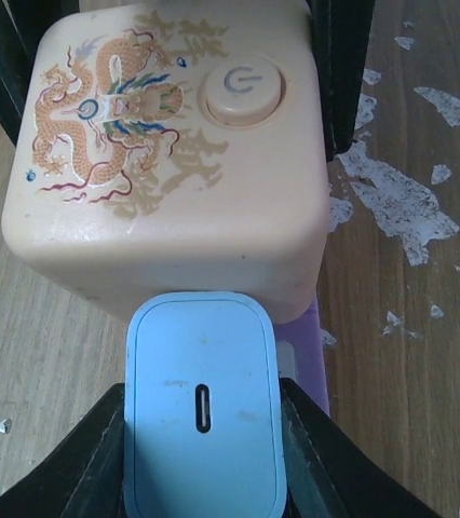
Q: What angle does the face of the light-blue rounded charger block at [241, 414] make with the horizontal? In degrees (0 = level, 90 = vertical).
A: 4°
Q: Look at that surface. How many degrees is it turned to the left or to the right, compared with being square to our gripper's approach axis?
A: 1° right
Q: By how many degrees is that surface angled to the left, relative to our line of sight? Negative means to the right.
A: -5
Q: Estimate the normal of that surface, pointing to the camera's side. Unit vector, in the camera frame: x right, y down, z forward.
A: (0.06, -0.33, -0.94)
